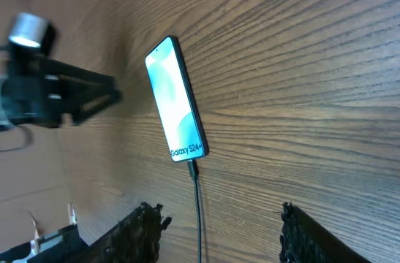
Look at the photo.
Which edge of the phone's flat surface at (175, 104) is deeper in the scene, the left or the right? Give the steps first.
Normal (right, down, forward): [-0.74, 0.18, -0.64]
Result: The left edge
